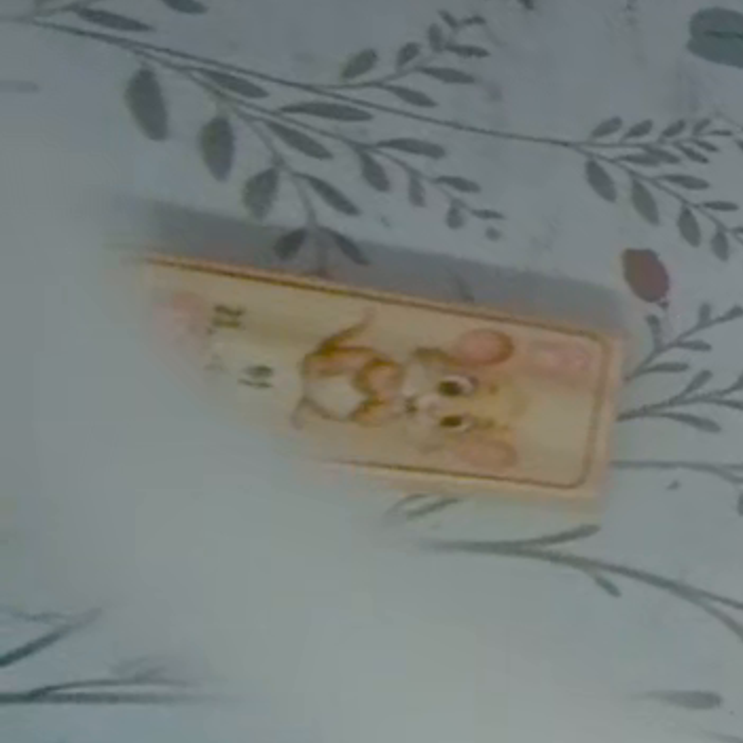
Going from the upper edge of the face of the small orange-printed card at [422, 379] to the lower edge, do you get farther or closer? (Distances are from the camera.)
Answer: Closer
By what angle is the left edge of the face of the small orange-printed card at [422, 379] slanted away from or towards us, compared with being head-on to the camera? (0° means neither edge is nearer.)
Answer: 7 degrees away
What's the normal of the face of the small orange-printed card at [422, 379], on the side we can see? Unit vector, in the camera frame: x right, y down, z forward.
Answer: x=-0.14, y=-0.19, z=-0.97
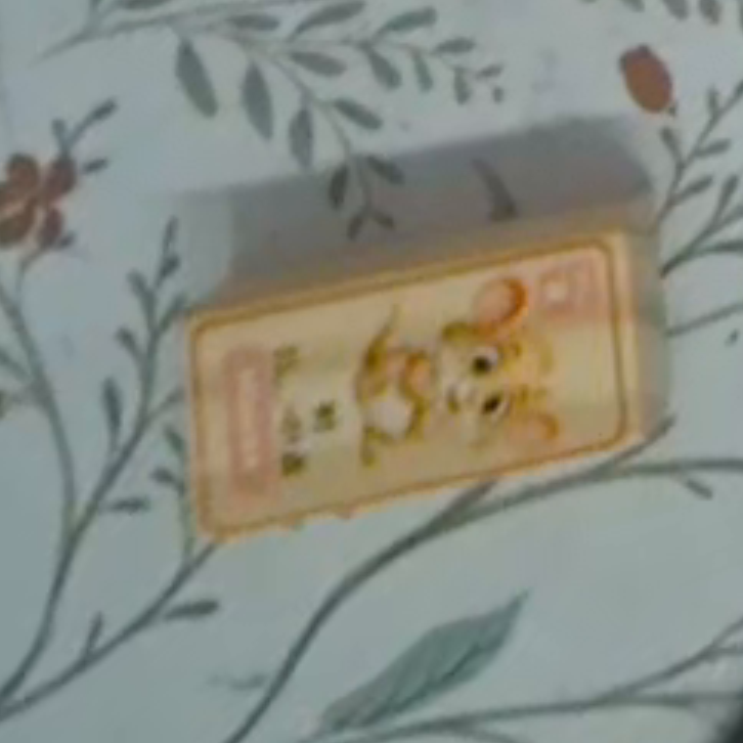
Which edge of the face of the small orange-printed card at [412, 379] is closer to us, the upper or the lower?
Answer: Upper
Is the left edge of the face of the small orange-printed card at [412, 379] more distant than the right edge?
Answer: Yes
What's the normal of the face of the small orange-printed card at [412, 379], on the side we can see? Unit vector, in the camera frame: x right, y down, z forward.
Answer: x=-0.35, y=0.38, z=-0.86
